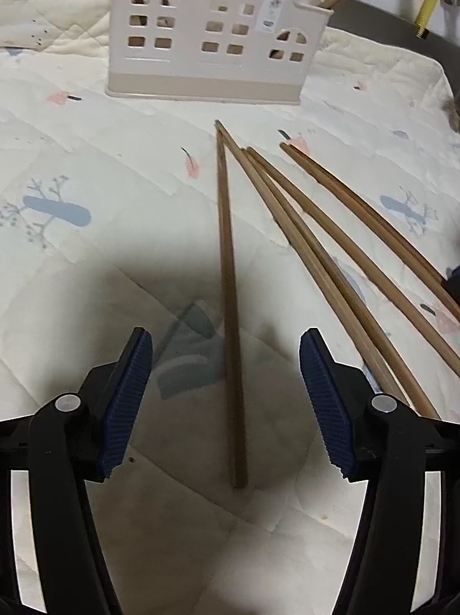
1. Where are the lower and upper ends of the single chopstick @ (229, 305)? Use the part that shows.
(240, 489) and (219, 120)
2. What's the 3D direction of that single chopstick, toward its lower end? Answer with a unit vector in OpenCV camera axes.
x=0.05, y=0.88, z=-0.47
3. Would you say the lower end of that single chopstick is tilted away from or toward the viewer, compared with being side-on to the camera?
Toward
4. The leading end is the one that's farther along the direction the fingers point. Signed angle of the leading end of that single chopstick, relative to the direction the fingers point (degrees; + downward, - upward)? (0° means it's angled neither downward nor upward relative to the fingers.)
-37
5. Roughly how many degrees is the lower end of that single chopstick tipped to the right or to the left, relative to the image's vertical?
3 deg right
